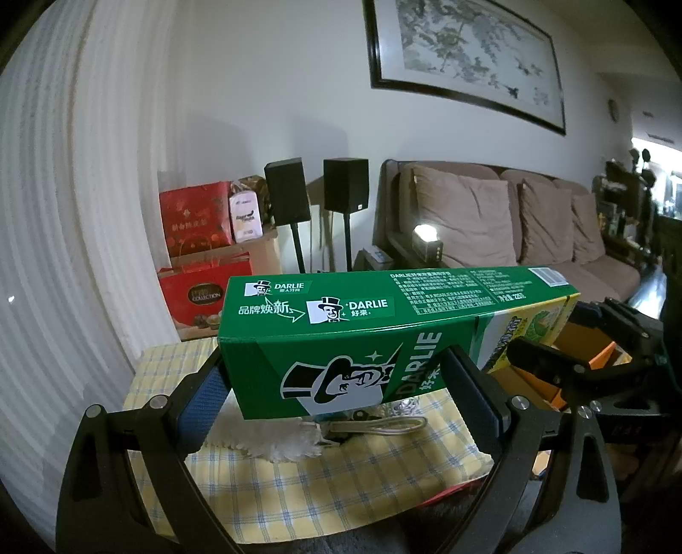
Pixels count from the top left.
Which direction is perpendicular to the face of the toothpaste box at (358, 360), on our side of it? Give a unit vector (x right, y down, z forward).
[0.23, 0.45, -0.86]
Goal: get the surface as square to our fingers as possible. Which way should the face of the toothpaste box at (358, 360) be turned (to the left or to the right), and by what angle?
Turn it left by 13°
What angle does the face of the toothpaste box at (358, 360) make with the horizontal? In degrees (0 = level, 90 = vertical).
88°
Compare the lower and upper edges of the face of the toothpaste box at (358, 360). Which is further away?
Lower
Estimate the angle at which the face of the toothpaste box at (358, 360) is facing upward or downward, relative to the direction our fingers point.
Down by 11°
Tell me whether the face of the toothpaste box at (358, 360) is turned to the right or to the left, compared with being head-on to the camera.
Right
